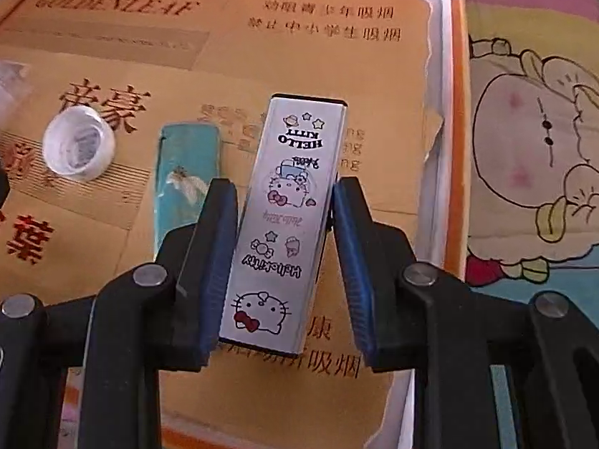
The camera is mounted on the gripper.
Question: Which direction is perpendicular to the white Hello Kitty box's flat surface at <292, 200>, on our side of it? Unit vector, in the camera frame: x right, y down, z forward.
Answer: [-0.09, -0.23, -0.97]

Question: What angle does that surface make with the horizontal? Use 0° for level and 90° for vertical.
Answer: 7 degrees

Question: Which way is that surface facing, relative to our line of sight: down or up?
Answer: up

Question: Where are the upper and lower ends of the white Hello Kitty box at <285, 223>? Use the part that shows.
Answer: <314, 94> and <255, 351>

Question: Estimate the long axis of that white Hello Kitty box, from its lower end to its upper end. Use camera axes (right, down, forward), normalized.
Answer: [0.20, -0.96, 0.19]

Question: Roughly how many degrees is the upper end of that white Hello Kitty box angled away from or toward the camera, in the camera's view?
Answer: away by 12 degrees

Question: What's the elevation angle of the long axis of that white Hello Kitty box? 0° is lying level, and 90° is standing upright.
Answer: 8 degrees

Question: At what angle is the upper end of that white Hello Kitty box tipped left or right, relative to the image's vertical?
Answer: right by 13 degrees

